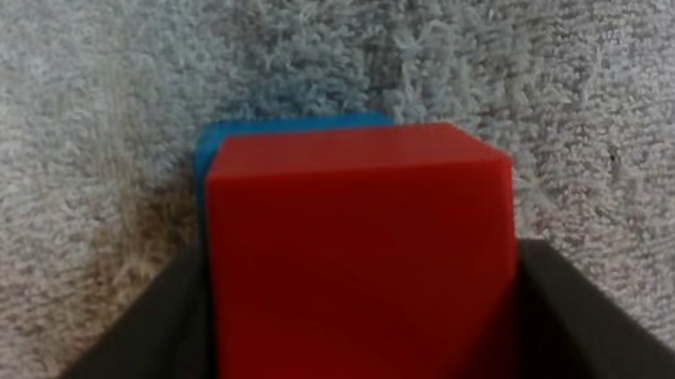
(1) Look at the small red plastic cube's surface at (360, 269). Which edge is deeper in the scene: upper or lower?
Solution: Lower
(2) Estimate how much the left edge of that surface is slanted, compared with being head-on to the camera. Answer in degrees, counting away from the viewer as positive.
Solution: -7
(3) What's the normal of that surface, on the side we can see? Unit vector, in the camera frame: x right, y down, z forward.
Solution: x=0.08, y=0.20, z=-0.98
